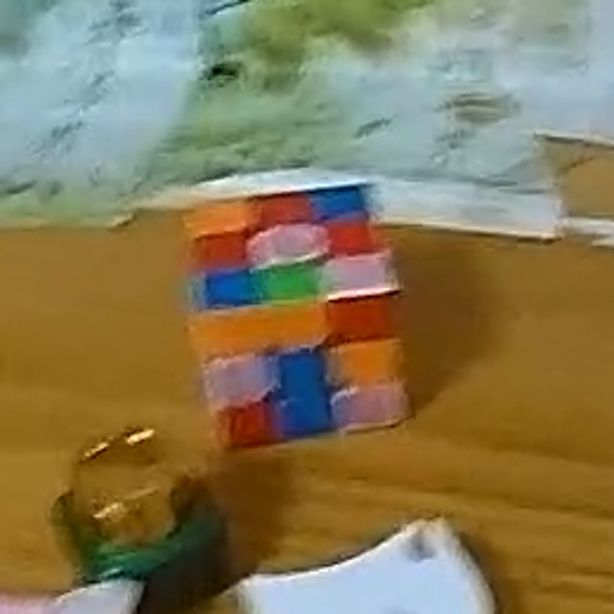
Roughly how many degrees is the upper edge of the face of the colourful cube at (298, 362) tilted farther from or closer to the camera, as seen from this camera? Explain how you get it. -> Normal (right, down, forward): x=0.13, y=0.60, z=-0.79
Result: 39° closer
